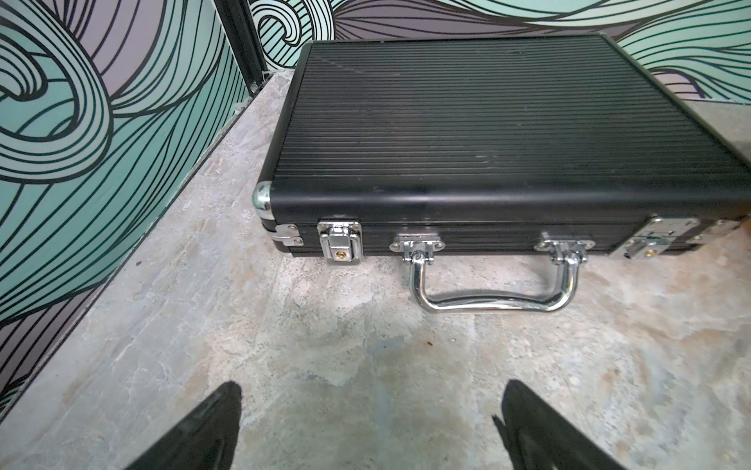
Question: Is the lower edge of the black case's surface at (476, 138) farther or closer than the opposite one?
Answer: Closer

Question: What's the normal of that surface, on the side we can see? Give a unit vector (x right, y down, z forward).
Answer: [-0.01, -0.57, -0.82]

